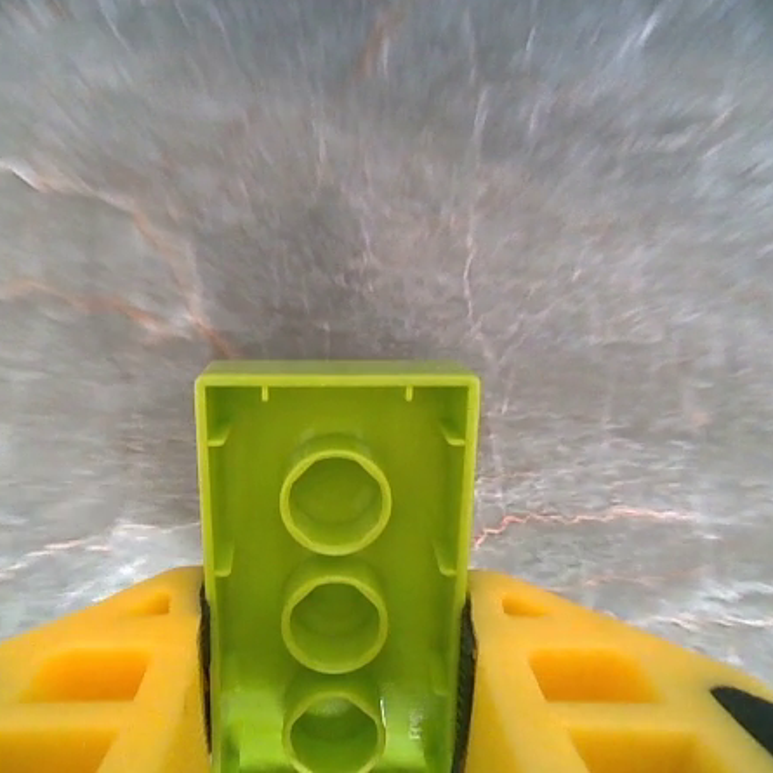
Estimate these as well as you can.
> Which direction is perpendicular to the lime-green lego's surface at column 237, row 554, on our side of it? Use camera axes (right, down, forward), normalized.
(0.09, 0.16, -0.98)
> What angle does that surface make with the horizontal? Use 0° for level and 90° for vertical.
4°
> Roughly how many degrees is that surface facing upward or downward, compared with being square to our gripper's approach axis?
19° up
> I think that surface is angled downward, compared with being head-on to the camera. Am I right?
yes
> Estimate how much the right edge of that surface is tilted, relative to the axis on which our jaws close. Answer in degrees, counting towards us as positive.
-1
